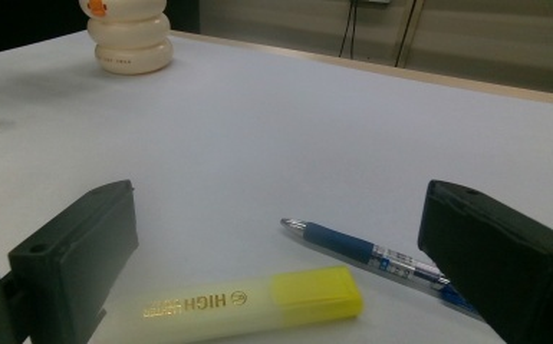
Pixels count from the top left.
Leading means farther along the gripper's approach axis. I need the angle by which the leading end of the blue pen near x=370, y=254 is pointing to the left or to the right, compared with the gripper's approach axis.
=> left by 63°
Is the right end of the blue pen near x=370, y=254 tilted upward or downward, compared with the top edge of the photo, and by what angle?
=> down by 21°
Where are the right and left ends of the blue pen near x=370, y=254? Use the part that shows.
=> x=484, y=299 and x=281, y=220
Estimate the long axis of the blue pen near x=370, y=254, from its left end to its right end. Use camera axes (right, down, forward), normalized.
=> [0.91, 0.30, -0.29]
